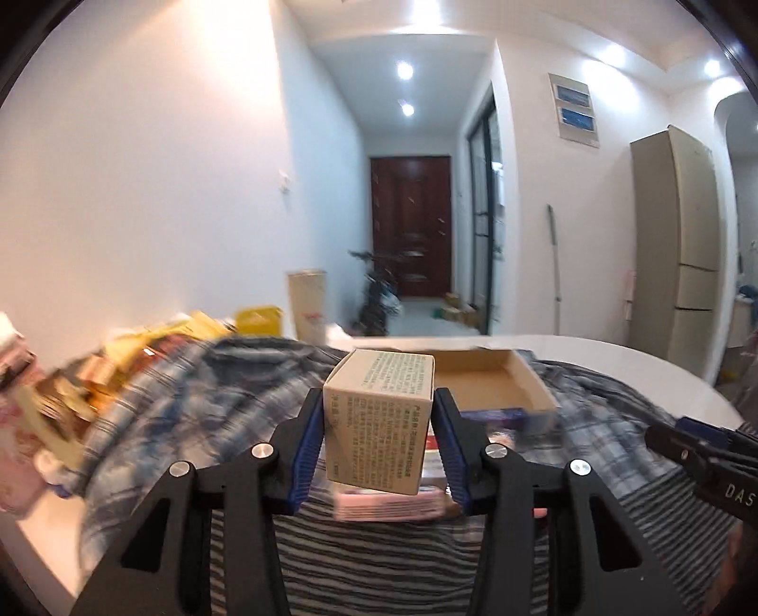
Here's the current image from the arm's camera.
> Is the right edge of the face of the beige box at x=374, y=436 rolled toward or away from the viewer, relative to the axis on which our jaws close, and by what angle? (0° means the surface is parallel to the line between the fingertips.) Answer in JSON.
{"direction": "toward", "degrees": 10}
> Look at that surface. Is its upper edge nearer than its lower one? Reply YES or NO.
YES
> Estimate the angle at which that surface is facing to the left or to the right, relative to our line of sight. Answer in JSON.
{"direction": "left", "degrees": 11}
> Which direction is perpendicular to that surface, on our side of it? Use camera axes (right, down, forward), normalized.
[-0.15, 0.09, -0.98]
